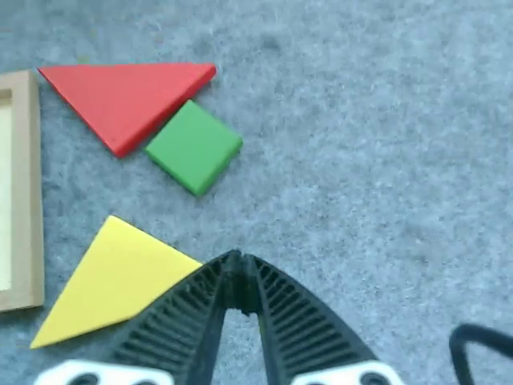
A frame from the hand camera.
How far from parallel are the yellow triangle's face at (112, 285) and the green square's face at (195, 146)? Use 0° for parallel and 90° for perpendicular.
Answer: 2 deg
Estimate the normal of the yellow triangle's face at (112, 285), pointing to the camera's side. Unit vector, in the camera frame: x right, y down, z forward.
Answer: (-0.06, -0.24, -0.97)
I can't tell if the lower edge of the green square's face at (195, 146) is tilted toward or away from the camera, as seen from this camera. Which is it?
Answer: Toward
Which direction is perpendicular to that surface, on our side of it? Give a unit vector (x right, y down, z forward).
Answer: (-0.07, -0.21, -0.97)
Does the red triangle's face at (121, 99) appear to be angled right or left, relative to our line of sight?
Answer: Left
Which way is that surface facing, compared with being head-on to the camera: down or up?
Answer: Up
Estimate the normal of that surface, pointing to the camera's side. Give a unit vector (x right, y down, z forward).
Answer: (-0.09, -0.24, -0.97)
